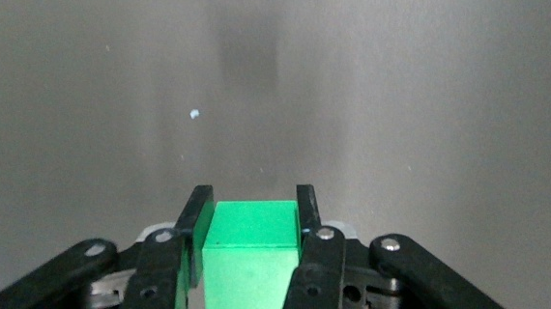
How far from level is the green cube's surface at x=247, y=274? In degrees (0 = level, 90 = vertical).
2 degrees.
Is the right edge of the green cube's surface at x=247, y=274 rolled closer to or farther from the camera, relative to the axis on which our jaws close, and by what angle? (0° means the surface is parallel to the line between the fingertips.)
Closer to the camera by 2 degrees.
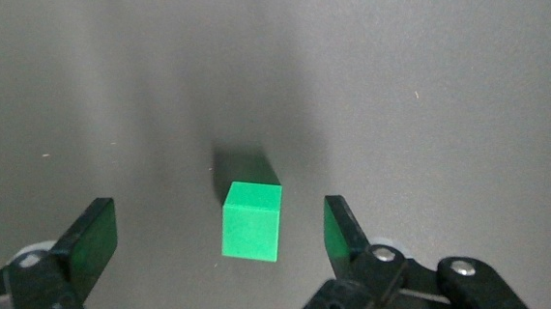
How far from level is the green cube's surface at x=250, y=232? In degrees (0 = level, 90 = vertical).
4 degrees.
